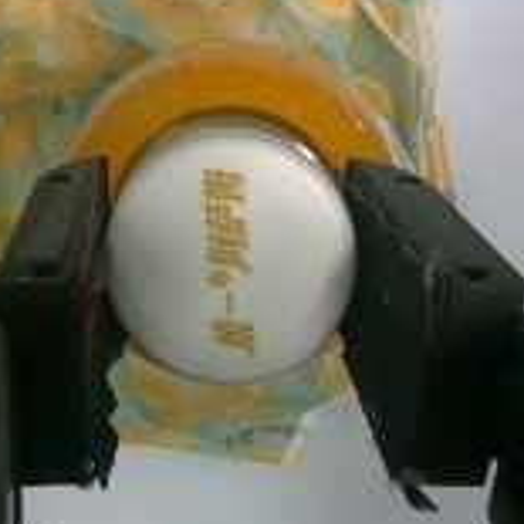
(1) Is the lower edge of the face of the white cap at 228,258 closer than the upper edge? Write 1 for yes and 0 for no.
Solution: 0
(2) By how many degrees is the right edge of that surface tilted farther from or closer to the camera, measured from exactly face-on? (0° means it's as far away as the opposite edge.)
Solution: Farther from the camera by 1 deg
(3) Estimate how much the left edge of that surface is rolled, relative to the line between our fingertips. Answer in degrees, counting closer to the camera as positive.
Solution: -5
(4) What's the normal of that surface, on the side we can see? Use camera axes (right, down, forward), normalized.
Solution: [0.05, 0.29, -0.96]
